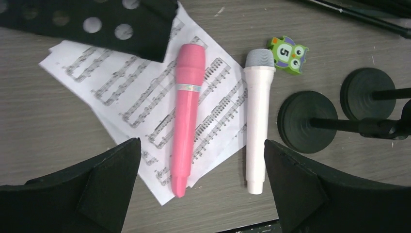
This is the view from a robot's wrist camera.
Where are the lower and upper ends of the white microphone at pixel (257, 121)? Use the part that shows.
(253, 194) and (260, 49)
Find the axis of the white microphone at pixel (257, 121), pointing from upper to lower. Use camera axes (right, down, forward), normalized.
[-0.02, 1.00, 0.09]
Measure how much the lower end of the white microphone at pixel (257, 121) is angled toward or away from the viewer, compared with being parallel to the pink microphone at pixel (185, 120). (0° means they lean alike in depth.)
Away from the viewer by 2 deg
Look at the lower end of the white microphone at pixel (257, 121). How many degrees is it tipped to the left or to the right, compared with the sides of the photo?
To the left by 2 deg
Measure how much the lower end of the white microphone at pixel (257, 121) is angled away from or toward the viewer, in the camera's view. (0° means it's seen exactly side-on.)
Away from the viewer by 7 deg
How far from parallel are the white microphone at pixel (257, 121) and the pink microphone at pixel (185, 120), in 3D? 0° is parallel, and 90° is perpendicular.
5 deg
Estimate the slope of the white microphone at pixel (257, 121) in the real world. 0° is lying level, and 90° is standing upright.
5 deg
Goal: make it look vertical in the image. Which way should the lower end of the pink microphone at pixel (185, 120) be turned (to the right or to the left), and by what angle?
Turn it to the right by 6 deg
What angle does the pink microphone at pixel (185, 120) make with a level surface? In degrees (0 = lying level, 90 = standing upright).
5 deg
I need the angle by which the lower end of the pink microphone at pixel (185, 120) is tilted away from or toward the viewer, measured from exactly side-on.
Away from the viewer by 7 deg
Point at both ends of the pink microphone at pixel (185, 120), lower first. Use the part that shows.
(178, 197) and (193, 44)
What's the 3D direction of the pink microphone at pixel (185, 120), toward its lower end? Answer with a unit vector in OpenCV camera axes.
[-0.11, 0.99, 0.07]
